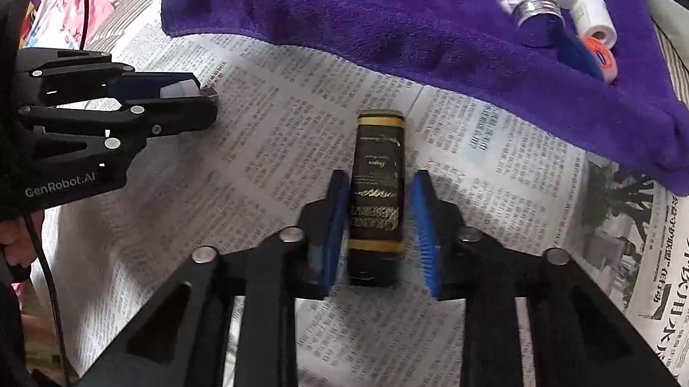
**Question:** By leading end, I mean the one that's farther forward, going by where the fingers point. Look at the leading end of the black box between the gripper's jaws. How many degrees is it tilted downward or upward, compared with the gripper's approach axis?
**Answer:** 43 degrees upward.

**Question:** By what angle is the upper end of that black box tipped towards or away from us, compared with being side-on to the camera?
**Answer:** 15 degrees away from us.

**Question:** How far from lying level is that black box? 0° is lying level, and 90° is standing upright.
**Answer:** 1 degree.

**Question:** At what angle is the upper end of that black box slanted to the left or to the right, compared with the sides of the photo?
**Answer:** 2 degrees to the right.

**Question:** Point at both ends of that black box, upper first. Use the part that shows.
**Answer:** (380,109) and (374,287)

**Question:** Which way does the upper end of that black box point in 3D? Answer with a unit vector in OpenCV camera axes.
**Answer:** x=0.08, y=-0.97, z=0.25

